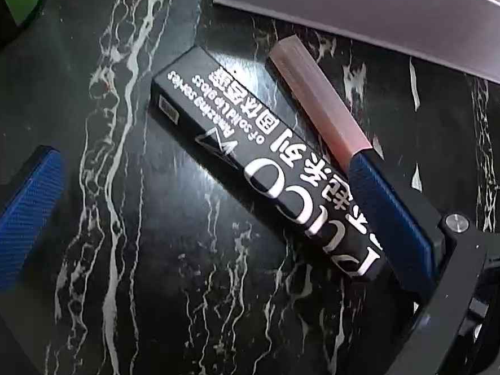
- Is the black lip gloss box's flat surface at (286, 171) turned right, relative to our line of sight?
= Yes
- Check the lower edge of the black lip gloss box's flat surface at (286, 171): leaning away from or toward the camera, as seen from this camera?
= Toward
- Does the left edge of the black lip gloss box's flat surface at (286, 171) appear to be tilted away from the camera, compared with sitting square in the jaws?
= No
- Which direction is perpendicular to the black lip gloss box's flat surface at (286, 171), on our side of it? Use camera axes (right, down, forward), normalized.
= (0.29, -0.14, -0.95)
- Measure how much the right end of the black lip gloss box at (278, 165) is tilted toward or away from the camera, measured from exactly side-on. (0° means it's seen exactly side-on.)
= 8° away
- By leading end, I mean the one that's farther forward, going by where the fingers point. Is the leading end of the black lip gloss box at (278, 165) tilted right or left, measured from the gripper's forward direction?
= Left
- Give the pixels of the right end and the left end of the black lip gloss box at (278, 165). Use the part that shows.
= (386, 266) and (171, 60)
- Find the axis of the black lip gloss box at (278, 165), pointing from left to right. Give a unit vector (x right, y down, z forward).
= (0.71, 0.70, 0.10)
